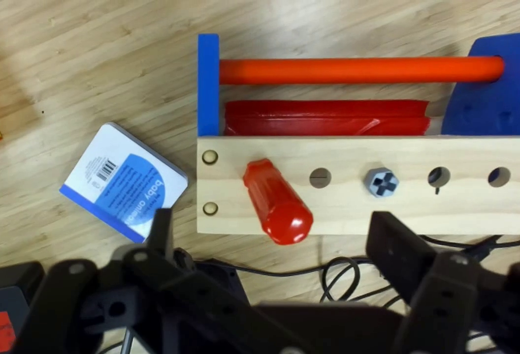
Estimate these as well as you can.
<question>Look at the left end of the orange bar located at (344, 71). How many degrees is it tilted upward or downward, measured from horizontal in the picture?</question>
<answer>1° down</answer>
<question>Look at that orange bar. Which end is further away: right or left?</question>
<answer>right</answer>
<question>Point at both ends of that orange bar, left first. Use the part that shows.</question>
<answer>(219, 72) and (503, 69)</answer>
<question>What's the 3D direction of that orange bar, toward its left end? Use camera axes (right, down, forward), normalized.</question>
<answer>(-0.99, 0.01, -0.16)</answer>
